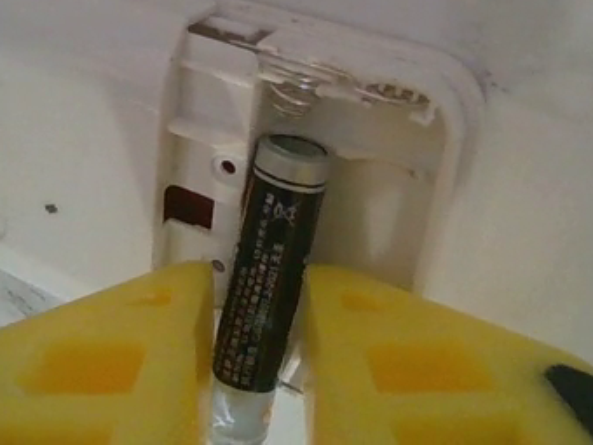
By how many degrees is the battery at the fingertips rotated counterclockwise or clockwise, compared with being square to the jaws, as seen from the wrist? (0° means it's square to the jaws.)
Clockwise by 11°
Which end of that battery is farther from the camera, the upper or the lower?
Lower
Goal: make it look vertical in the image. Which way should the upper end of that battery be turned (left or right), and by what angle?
Turn it left by 12°
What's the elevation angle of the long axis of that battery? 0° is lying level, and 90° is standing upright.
8°
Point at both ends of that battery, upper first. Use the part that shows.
(x=297, y=135) and (x=242, y=390)
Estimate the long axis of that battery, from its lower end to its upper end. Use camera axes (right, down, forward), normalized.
[0.20, -0.86, -0.46]
